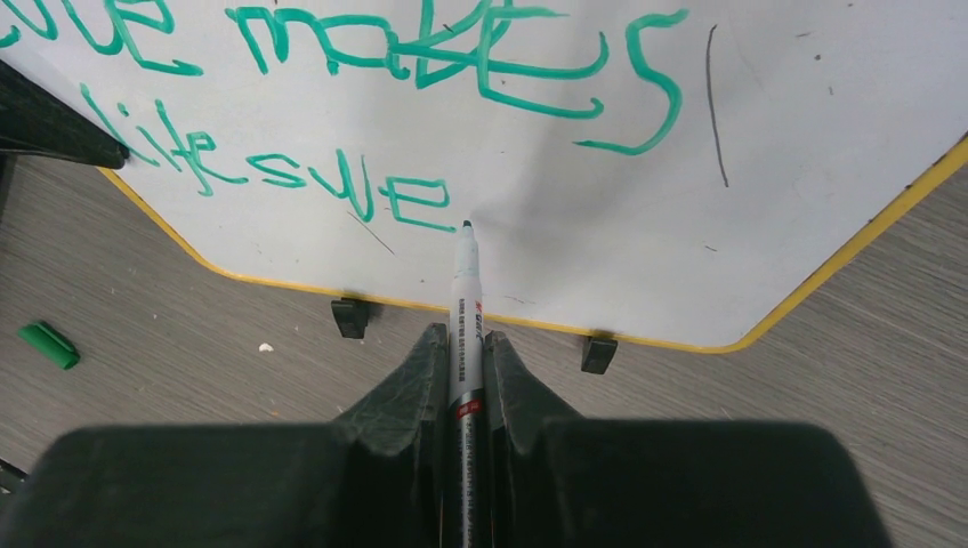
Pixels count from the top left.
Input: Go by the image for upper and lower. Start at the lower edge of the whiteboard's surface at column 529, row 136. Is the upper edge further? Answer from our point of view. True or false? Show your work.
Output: Normal (right, down, forward): [-0.19, 0.86, -0.48]
Result: False.
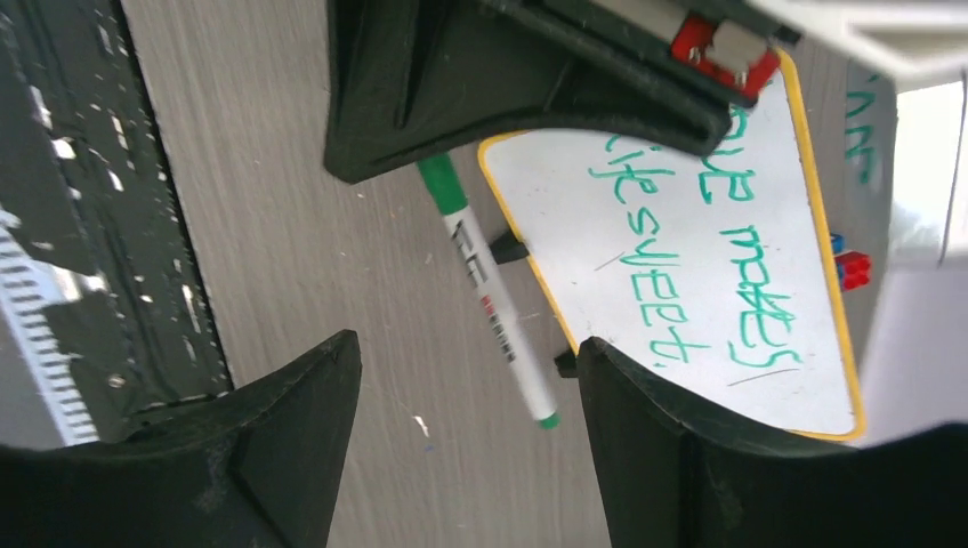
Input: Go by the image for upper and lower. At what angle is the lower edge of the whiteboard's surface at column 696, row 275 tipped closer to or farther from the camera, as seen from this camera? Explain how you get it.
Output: Normal (right, down, forward): [-0.51, 0.59, -0.63]
Result: Farther by 37 deg.
